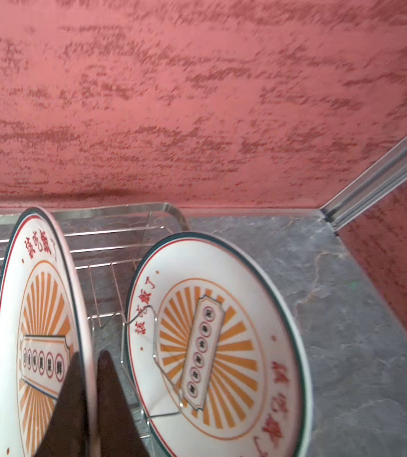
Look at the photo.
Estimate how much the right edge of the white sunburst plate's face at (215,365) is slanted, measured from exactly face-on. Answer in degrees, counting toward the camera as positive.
41
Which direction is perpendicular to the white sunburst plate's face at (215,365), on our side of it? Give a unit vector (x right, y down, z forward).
[-0.67, -0.12, -0.74]
